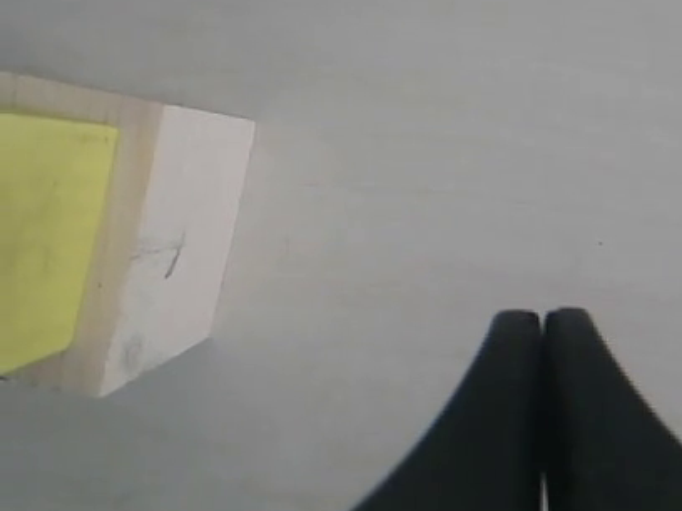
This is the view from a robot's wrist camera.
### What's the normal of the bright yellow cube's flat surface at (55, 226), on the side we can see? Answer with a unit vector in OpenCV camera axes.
(0.96, 0.21, -0.19)

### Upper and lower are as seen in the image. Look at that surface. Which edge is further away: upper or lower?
Lower

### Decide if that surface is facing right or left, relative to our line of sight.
Right

